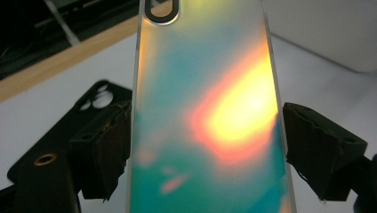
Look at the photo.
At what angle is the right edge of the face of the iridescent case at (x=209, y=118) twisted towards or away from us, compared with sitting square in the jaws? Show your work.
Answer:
Normal (right, down, forward): (-0.02, -0.17, -0.98)
Line between the fingertips: (1.00, 0.00, 0.00)
Result: 1 degree towards.
